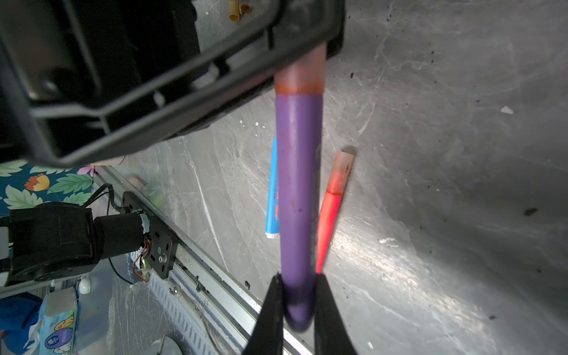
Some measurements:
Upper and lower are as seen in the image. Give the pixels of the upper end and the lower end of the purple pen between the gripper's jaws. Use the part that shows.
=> 300,44 and 297,332
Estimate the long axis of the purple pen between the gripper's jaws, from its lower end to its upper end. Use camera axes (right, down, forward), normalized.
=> x=-0.01, y=-0.95, z=-0.31
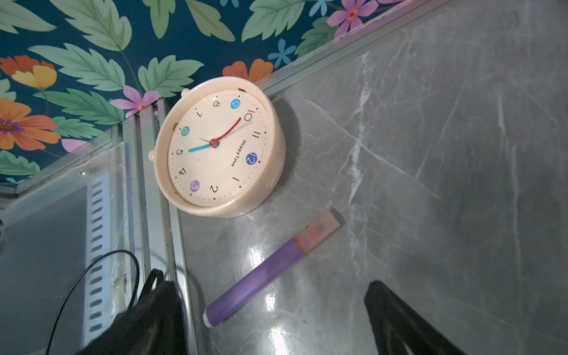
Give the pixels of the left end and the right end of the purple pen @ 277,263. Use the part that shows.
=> 204,323 and 339,212
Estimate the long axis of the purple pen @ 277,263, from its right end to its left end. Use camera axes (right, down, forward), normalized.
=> x=-0.79, y=0.62, z=-0.02
